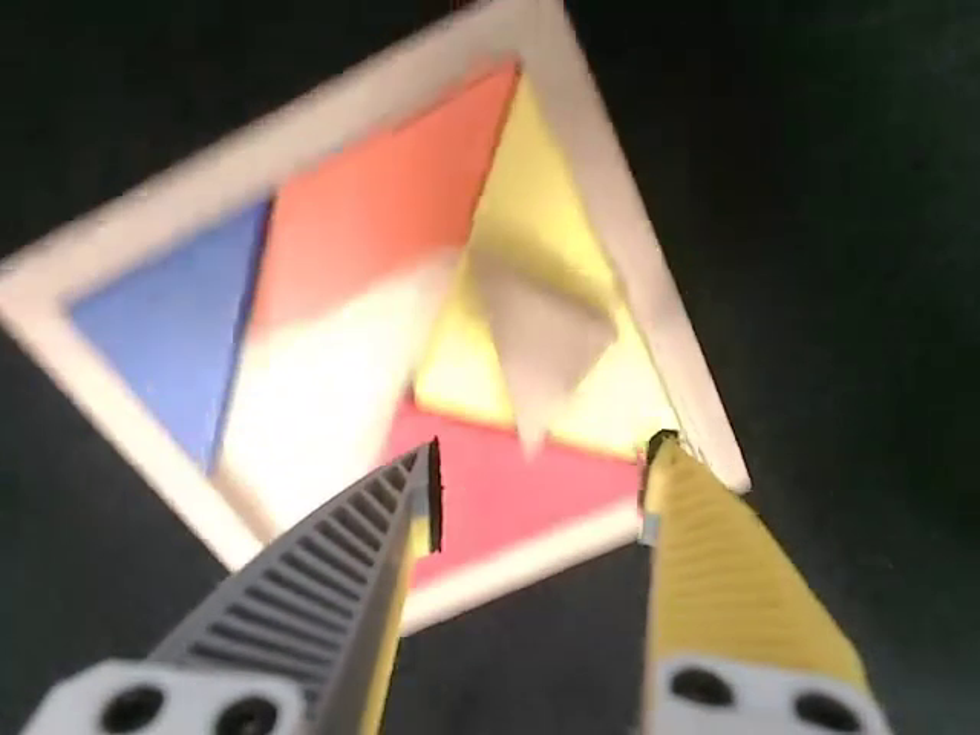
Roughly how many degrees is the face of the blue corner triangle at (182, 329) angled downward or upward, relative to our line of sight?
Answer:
downward by 26 degrees
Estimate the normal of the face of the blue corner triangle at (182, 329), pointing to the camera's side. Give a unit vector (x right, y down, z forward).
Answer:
(0.14, 0.47, -0.87)
